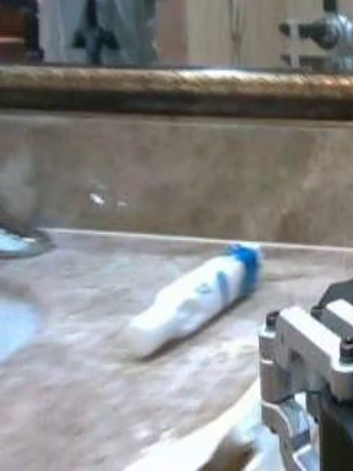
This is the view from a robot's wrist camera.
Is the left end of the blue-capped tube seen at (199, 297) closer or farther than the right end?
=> Closer
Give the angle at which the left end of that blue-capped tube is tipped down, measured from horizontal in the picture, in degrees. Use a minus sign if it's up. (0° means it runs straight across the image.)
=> 35
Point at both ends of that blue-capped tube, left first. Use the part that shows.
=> (127, 347) and (261, 254)
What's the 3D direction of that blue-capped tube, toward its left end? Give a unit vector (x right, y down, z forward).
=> x=-0.78, y=0.34, z=-0.53
